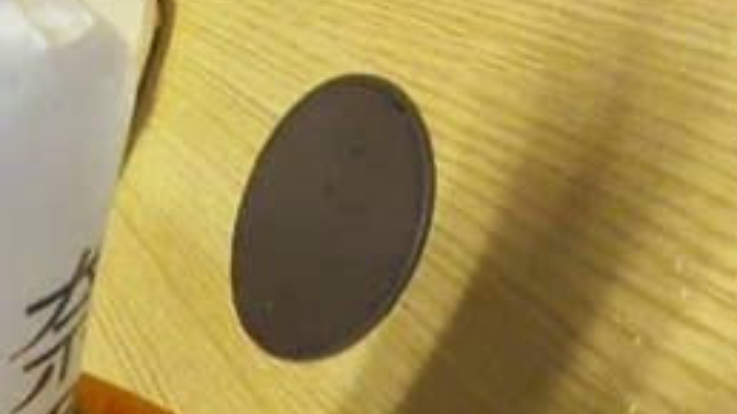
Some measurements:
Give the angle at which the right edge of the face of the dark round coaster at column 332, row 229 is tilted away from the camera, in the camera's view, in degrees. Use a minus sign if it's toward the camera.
-50
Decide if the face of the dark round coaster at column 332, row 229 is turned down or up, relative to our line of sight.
Up.
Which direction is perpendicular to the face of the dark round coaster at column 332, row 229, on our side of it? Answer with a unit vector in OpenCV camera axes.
(-0.73, -0.20, -0.66)
